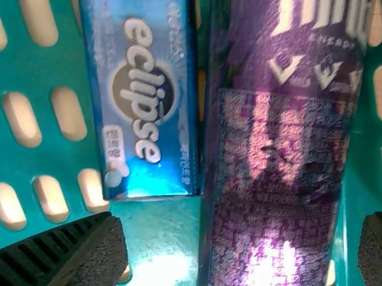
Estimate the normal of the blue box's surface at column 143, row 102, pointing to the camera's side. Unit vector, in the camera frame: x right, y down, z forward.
[0.03, 0.10, -0.99]

